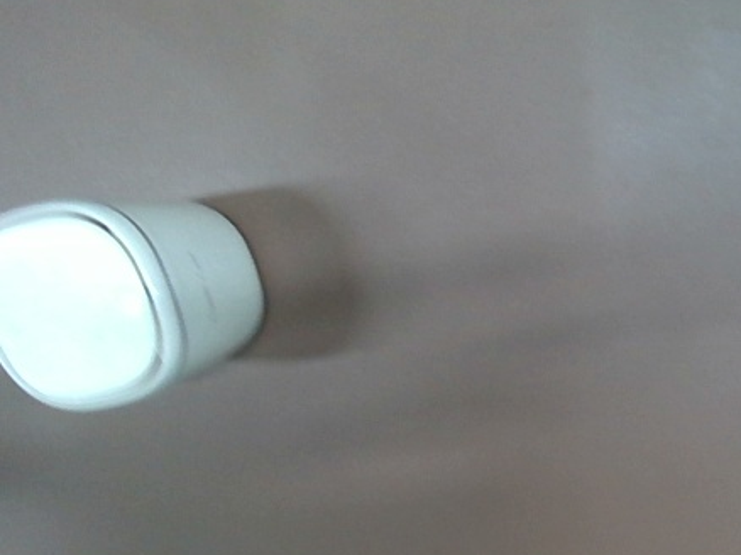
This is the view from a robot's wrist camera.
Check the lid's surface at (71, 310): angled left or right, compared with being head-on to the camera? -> left
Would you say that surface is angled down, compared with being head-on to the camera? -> yes
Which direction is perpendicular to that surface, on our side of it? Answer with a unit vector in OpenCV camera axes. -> (-0.31, 0.19, -0.93)
